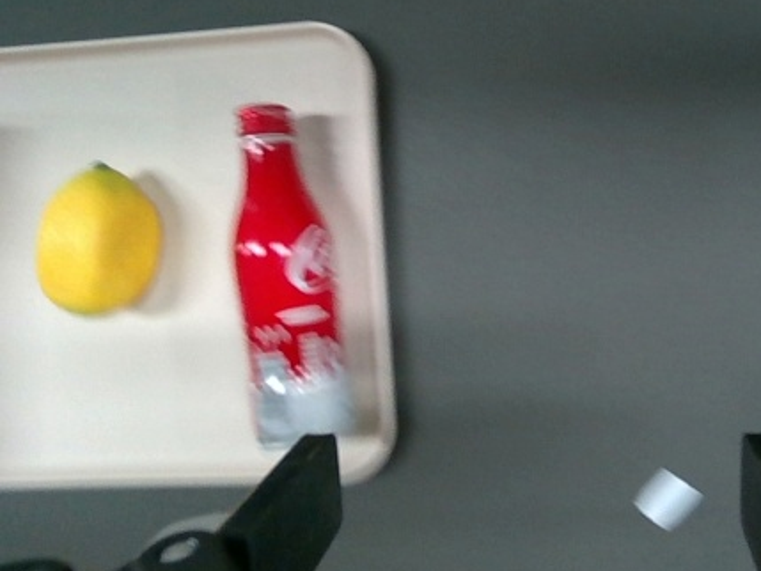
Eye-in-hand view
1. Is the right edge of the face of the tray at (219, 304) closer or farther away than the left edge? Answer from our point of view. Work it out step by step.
Normal (right, down, forward): [-0.33, 0.08, -0.94]
Result: Closer.
